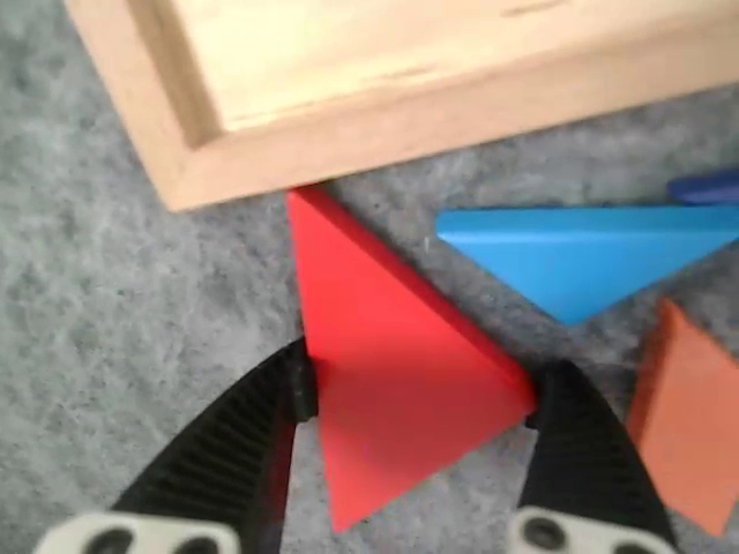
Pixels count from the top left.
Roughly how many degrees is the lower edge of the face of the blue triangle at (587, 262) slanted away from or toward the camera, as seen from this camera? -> away from the camera by 36°
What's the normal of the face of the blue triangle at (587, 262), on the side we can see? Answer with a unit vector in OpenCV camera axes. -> [-0.25, 0.61, -0.75]
